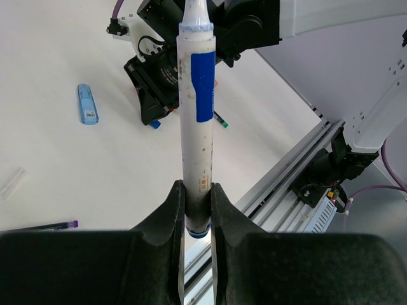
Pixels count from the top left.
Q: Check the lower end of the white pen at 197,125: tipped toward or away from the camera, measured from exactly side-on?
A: away from the camera
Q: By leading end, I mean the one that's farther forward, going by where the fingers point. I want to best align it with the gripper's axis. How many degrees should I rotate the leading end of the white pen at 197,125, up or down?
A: turn it down by 74 degrees
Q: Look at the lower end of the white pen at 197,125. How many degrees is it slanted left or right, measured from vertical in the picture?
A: 0 degrees
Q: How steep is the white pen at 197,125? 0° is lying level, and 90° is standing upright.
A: 57 degrees
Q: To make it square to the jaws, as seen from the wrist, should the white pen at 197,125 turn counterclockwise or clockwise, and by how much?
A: 0 degrees
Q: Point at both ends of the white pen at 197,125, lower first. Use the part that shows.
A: 197,237 and 196,0
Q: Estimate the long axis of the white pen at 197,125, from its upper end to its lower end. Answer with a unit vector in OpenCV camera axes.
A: (-0.01, 0.84, 0.55)
